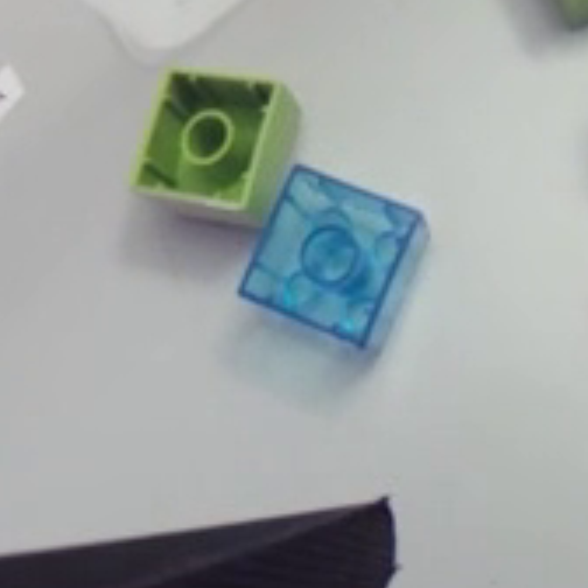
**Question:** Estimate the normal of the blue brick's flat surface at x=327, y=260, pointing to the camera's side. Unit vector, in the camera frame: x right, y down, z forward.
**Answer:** [-0.21, -0.19, -0.96]

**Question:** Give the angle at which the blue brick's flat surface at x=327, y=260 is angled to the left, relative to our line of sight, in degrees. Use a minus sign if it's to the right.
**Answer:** 10

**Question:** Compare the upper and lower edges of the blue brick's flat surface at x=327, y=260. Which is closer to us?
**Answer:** the lower edge

